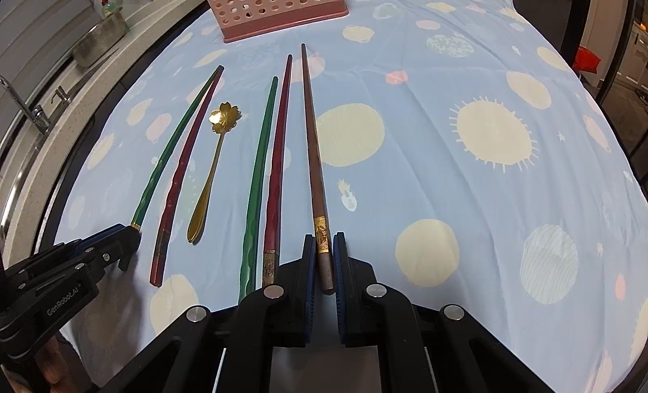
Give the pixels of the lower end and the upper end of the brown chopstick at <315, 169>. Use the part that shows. <329, 294> and <303, 43>
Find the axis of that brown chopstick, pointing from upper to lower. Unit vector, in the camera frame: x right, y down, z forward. x=0.10, y=0.86, z=-0.50
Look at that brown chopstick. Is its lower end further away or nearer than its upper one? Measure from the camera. Nearer.
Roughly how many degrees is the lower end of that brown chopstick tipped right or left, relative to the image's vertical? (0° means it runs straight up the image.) Right by 6°.
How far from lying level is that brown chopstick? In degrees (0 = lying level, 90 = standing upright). 0°.
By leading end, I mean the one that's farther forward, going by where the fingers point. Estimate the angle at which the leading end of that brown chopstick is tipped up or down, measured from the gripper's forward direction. Up by 42°.
